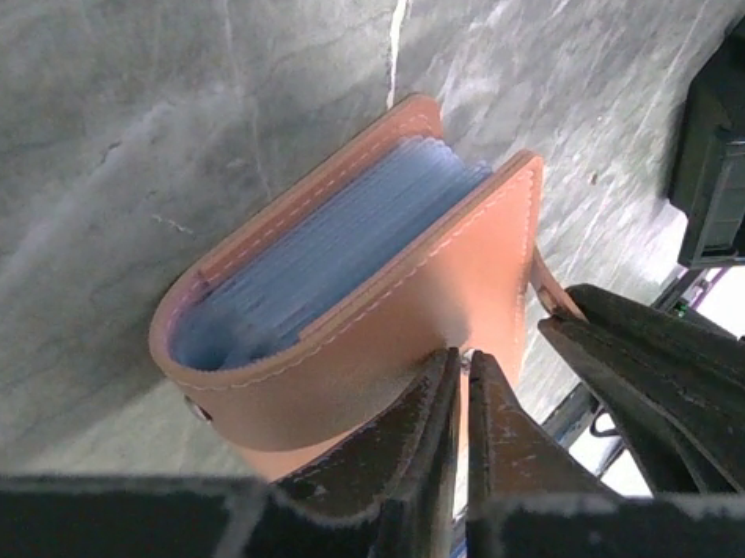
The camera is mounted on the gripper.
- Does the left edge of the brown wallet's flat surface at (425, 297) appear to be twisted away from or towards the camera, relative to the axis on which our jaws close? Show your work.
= Normal (right, down, forward): x=0.67, y=0.51, z=-0.54
Line between the fingertips: x=0.98, y=0.01, z=-0.18
Result: towards
